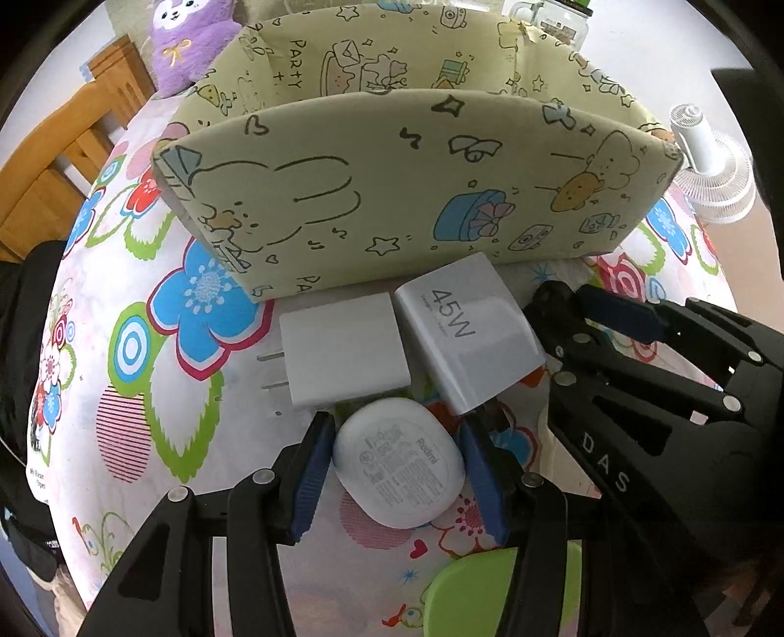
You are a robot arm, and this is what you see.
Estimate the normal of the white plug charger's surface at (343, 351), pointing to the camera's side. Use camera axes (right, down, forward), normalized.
(0.05, -0.34, -0.94)
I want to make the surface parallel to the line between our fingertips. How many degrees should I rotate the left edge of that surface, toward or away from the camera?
Turn it 2° away from the camera.
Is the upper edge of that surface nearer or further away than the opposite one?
Further away.
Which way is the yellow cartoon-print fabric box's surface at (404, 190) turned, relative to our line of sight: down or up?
Down.
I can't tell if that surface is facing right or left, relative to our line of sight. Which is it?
Right.
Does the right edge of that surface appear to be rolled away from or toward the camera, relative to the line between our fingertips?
Away from the camera.
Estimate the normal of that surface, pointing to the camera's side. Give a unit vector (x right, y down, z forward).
(0.18, 0.93, -0.33)
